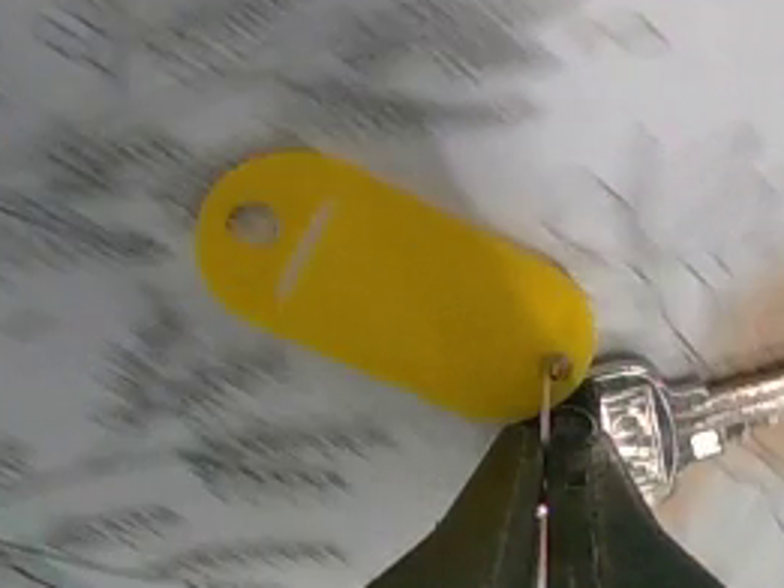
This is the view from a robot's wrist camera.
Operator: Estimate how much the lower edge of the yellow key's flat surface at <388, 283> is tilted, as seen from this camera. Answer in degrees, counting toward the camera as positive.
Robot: -26
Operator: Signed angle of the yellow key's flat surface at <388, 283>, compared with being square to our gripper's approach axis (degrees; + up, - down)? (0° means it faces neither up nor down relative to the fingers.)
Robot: 23
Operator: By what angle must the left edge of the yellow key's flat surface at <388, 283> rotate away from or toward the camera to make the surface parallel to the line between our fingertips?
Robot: Turn it away from the camera by 7 degrees.
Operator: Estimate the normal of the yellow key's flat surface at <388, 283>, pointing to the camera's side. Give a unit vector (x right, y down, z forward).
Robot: x=0.00, y=0.45, z=-0.89
